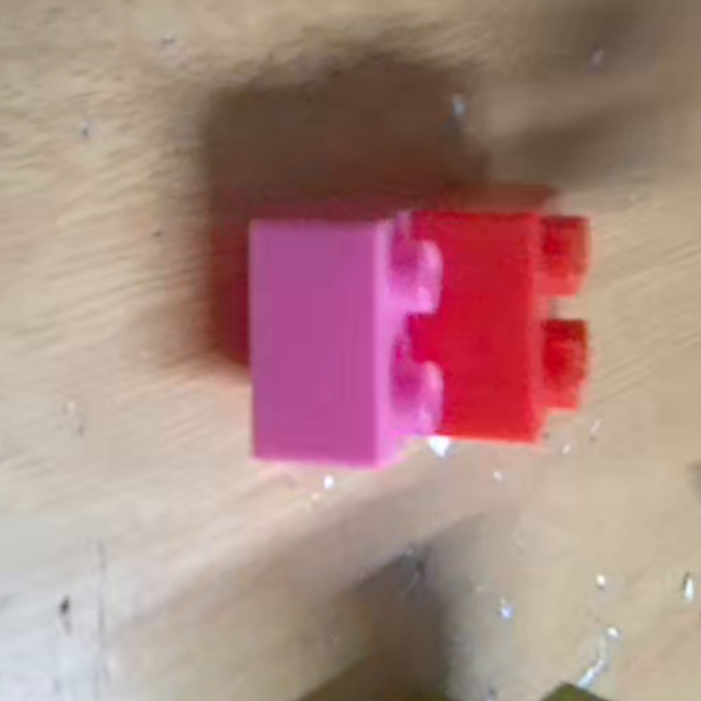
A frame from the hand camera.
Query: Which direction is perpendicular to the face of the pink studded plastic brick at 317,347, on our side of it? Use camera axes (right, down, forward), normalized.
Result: [-0.36, 0.29, -0.89]
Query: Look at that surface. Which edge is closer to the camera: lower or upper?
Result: the upper edge
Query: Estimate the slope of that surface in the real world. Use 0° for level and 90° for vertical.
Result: 65°
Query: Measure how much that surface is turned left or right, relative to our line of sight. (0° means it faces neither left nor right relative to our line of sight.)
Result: left by 24°
